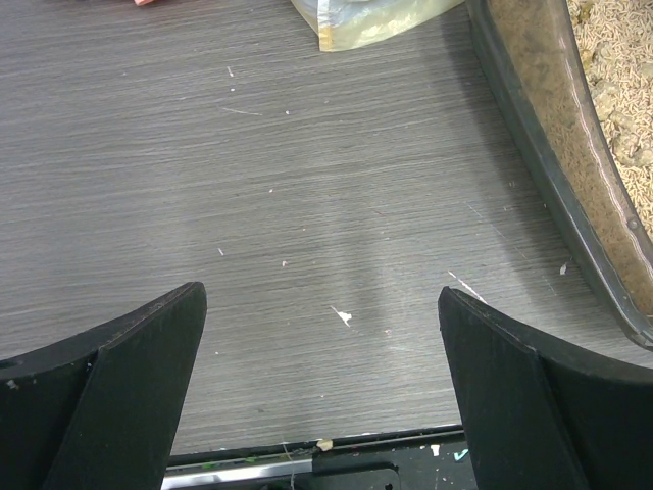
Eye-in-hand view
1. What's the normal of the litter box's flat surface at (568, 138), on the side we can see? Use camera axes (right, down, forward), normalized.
x=-0.90, y=0.32, z=-0.28
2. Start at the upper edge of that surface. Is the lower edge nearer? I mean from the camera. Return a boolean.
False
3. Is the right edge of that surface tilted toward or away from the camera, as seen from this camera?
Toward.
